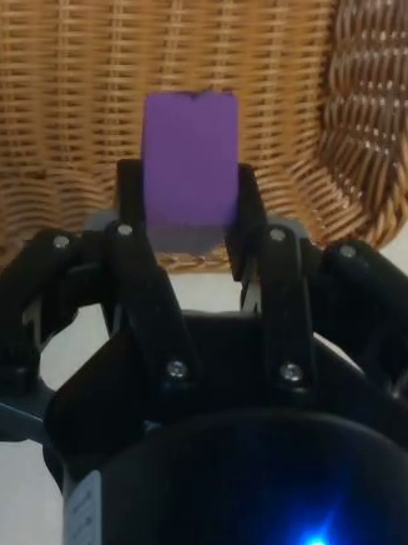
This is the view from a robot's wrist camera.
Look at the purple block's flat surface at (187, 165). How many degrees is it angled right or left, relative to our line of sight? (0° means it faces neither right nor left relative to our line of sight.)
10° right.
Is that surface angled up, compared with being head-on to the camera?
Yes.
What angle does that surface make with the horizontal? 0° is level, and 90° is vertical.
43°.
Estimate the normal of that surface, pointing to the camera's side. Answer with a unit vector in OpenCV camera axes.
[0.18, -0.26, -0.95]
